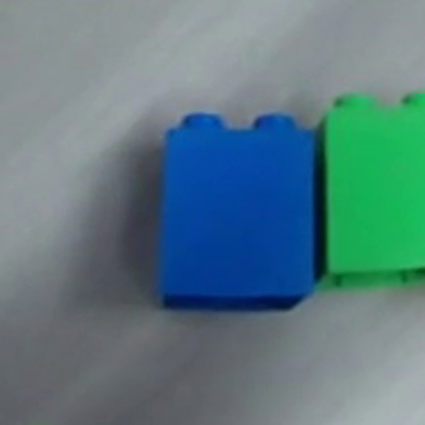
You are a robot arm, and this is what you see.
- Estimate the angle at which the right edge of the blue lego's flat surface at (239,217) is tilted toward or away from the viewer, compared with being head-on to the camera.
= 3 deg away
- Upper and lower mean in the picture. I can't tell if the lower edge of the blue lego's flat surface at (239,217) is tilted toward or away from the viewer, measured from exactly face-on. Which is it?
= Toward
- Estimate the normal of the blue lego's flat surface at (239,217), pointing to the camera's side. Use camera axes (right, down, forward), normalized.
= x=0.03, y=-0.20, z=-0.98
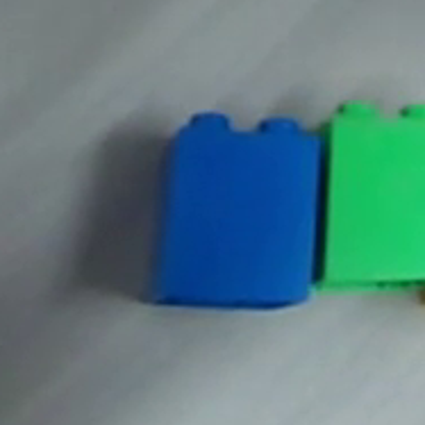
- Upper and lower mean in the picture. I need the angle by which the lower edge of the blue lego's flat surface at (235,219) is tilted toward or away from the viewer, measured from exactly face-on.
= 7 deg toward
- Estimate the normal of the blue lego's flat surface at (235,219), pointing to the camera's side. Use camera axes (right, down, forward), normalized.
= x=0.15, y=-0.14, z=-0.98
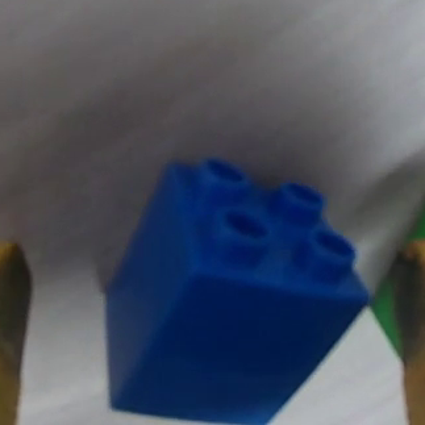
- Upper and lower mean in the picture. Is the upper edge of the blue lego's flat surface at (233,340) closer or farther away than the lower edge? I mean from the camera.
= Closer
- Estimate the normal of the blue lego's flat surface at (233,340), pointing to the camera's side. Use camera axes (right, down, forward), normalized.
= x=0.15, y=0.54, z=-0.83
